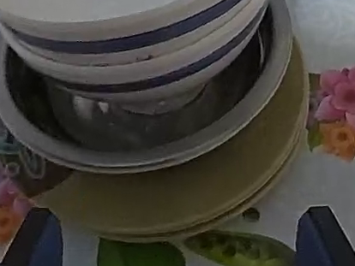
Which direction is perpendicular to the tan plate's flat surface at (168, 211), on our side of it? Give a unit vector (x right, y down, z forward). x=-0.17, y=-0.54, z=-0.83
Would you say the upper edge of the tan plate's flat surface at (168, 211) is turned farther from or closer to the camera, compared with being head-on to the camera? farther from the camera
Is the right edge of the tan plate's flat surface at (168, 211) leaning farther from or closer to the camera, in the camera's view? closer to the camera
